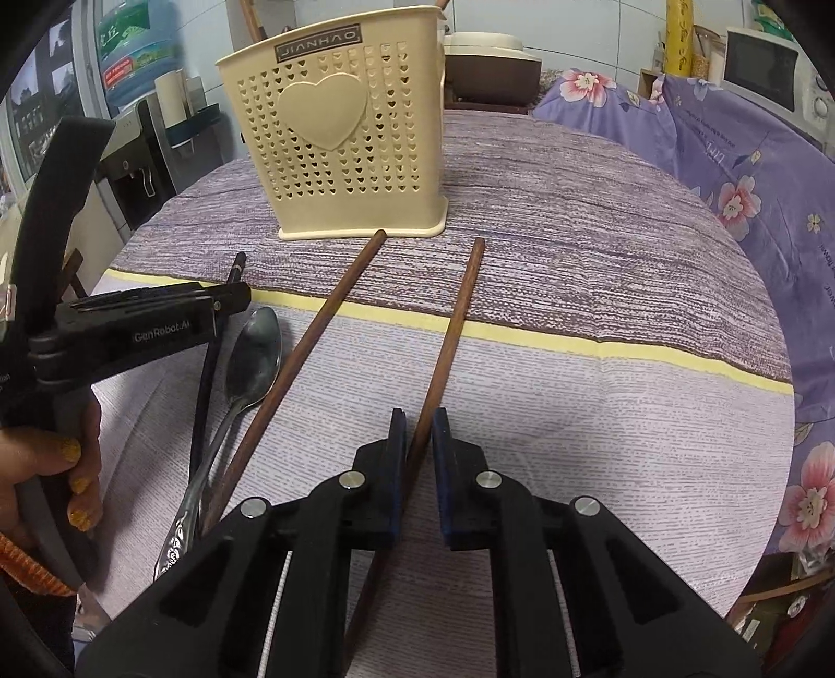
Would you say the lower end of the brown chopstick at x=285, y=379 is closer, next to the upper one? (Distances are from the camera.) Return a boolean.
True
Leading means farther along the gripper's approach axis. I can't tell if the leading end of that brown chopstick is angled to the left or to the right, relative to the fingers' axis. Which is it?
Right
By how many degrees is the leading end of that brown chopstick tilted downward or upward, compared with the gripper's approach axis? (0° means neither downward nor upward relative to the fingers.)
Up by 39°
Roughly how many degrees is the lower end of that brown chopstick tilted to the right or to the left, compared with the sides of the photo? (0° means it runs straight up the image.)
Left by 31°
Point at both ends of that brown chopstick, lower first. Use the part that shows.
x=205, y=534 and x=384, y=231
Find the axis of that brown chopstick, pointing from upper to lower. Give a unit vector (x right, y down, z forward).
x=-0.33, y=0.77, z=-0.55
